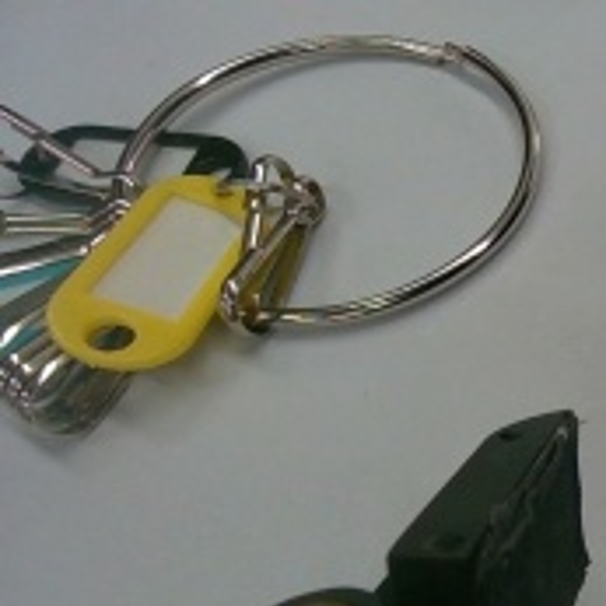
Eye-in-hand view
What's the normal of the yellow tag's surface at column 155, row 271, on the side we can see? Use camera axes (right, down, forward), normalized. [-0.05, -0.61, -0.79]
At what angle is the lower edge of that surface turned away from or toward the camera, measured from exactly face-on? 40 degrees toward the camera
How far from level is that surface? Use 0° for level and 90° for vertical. 22 degrees
